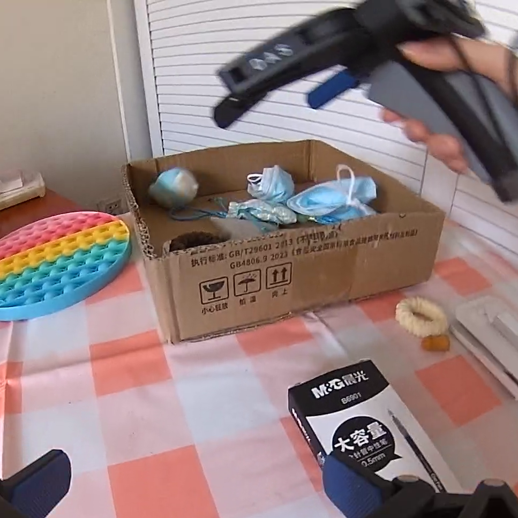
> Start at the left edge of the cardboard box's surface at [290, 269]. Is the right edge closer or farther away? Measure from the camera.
farther away
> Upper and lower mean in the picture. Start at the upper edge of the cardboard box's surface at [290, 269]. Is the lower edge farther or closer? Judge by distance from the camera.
farther
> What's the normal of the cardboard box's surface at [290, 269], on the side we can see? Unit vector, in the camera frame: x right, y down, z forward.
(0.38, 0.49, -0.78)
